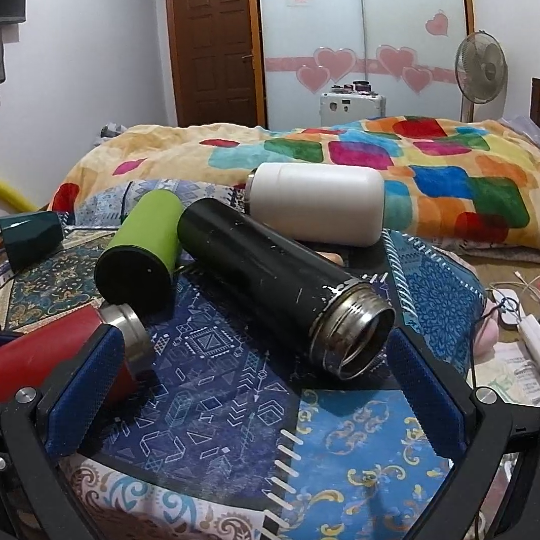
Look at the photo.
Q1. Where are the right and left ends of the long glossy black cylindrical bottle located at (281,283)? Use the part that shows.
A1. (378,354) and (185,210)

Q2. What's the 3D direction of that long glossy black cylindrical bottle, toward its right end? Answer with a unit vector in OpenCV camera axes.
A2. x=0.60, y=0.45, z=-0.66

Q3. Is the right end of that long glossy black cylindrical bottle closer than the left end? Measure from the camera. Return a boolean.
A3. True

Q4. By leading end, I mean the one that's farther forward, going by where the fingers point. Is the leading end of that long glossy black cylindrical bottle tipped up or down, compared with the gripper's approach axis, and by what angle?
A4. Up by 13°

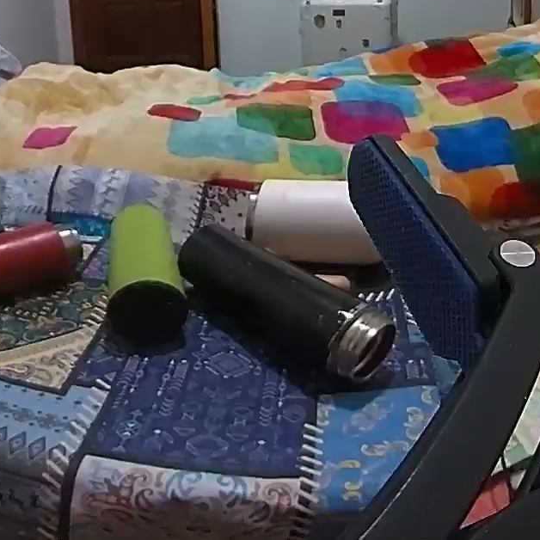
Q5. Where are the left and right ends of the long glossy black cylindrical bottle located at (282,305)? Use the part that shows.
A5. (184,242) and (382,361)

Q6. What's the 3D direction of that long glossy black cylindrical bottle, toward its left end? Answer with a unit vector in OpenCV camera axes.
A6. x=-0.68, y=-0.42, z=0.60

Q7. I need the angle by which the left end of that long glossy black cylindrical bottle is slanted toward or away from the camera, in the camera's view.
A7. Away by 36°

